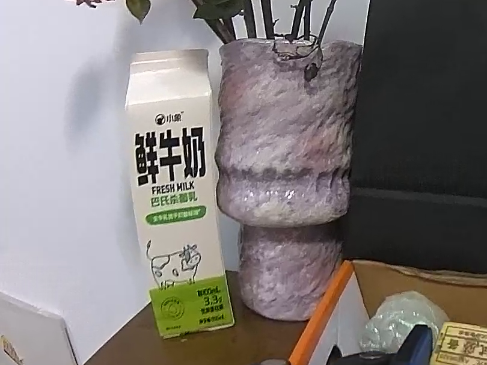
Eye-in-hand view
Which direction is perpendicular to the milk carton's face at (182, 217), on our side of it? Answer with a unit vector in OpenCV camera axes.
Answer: [0.16, 0.20, -0.97]
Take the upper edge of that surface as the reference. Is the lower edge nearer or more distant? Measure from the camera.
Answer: More distant.
